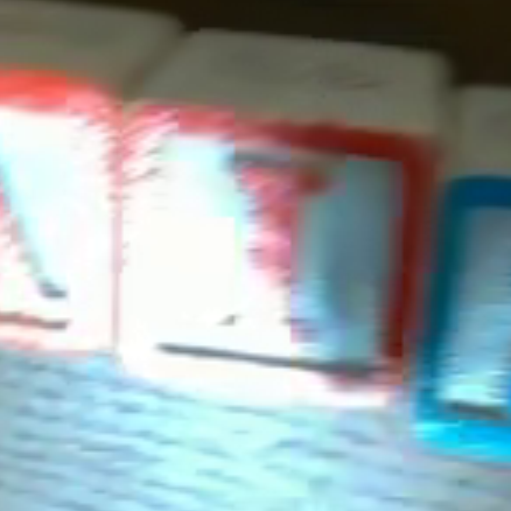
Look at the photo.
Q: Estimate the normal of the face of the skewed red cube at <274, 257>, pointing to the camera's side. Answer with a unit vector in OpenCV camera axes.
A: [-0.18, 0.39, -0.90]
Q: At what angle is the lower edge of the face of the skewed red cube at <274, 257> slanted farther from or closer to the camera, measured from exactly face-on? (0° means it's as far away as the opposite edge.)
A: farther from the camera by 23°
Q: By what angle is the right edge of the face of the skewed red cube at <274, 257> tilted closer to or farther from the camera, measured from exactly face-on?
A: closer to the camera by 10°
